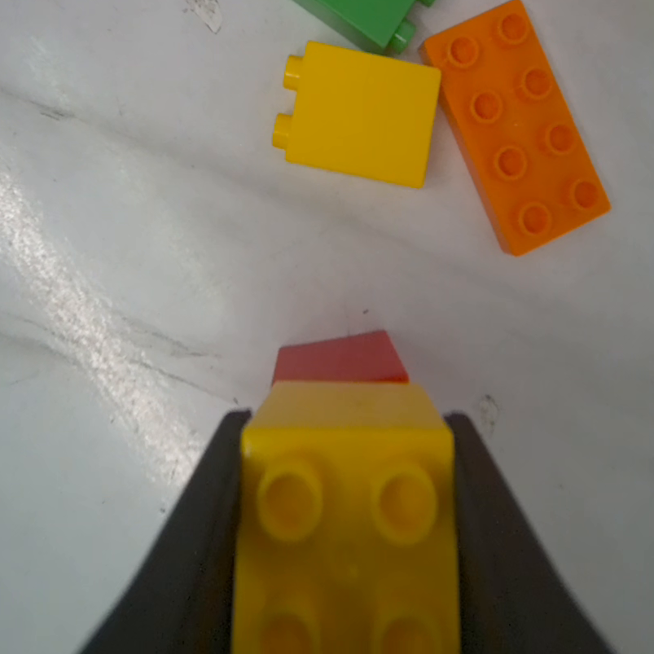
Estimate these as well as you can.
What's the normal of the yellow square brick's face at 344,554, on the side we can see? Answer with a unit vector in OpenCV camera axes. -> x=-0.01, y=0.12, z=-0.99
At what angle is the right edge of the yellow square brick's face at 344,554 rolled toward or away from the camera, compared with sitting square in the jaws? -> 2° away
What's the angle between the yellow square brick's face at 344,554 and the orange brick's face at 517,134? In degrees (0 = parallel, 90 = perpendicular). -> 4°
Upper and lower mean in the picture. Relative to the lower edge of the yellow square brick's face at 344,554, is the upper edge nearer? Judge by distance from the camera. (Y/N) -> Y
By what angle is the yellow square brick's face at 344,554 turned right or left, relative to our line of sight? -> 1° right
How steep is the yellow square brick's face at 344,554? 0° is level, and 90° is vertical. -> 6°
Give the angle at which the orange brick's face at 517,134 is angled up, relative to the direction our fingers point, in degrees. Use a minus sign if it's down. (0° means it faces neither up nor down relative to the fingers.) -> 33
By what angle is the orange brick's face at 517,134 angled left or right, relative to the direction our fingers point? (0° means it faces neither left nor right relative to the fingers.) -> 4° right
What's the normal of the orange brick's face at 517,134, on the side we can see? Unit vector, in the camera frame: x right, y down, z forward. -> x=0.02, y=0.19, z=-0.98
